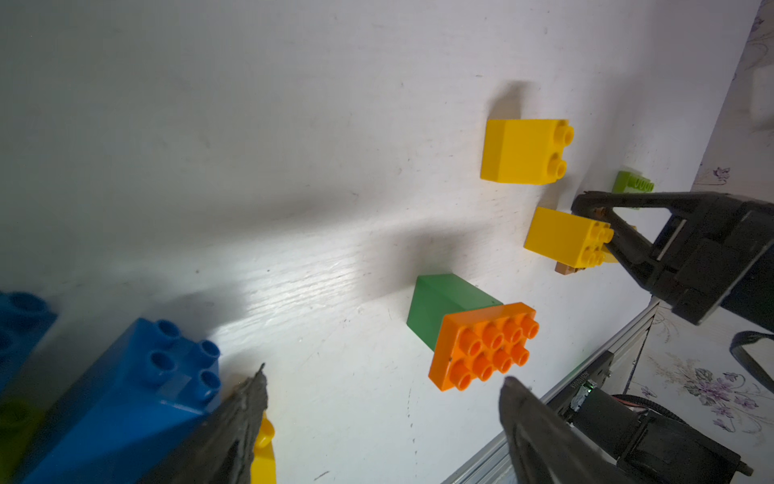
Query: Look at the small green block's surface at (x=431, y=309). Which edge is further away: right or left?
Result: the left edge
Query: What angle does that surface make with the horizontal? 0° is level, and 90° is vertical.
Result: 86°
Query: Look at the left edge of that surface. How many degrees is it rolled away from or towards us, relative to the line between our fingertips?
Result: 52° away from us
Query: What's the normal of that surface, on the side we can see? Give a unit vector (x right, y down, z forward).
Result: [-0.78, -0.01, -0.62]
